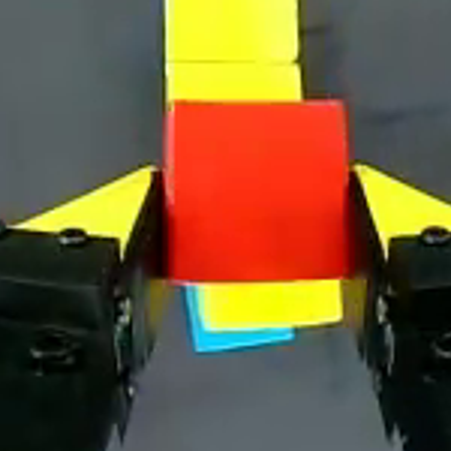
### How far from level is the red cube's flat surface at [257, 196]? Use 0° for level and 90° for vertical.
2°.

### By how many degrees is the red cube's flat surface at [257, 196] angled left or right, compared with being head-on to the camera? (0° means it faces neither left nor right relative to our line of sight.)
5° right.

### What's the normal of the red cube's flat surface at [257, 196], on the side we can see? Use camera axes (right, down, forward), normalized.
x=0.03, y=0.02, z=-1.00

